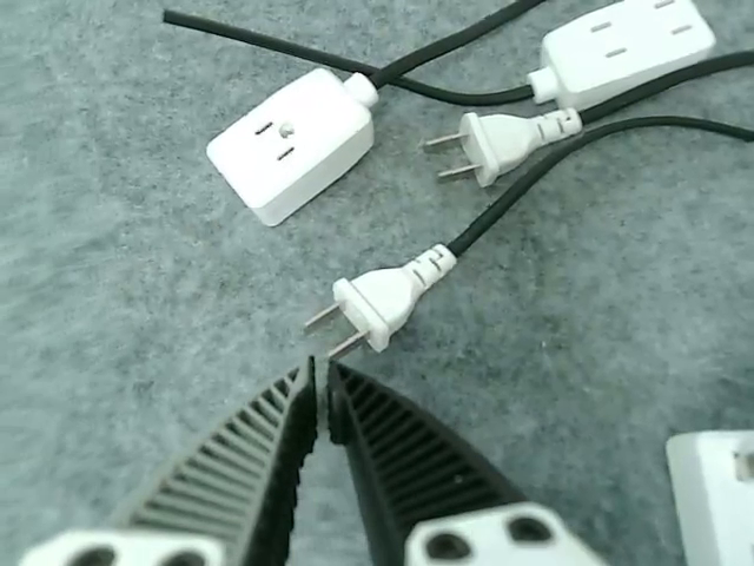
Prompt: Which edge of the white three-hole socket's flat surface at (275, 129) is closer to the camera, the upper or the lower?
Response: Lower.

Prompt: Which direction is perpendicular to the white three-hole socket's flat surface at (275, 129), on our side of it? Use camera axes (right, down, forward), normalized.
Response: [-0.02, -0.20, -0.98]

